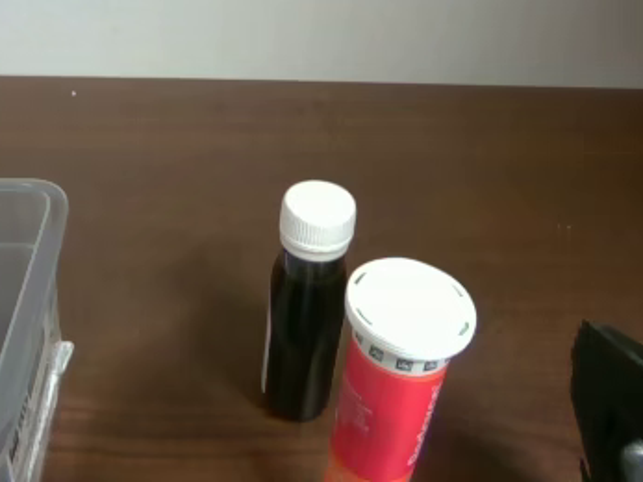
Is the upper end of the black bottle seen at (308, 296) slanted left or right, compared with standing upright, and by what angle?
left by 1°
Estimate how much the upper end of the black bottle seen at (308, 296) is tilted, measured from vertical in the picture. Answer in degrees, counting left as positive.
-6
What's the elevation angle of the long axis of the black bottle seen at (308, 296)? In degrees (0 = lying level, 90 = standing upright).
87°
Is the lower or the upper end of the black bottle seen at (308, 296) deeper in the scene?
lower
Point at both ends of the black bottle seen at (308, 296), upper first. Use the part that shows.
(321, 182) and (294, 420)
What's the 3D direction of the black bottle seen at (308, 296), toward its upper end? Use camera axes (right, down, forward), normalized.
x=0.11, y=-0.82, z=-0.57
